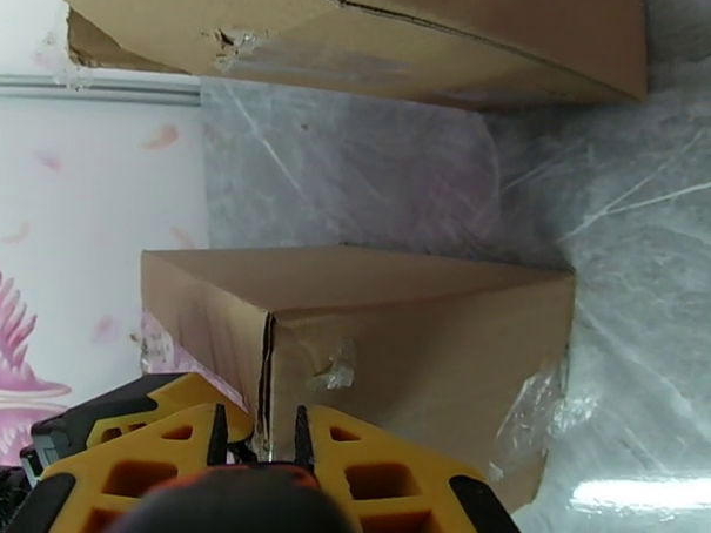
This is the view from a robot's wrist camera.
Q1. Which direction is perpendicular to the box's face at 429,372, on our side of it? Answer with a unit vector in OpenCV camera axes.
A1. x=0.49, y=0.14, z=-0.86

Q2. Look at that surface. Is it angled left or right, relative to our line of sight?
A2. right

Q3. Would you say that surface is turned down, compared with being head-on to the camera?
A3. yes

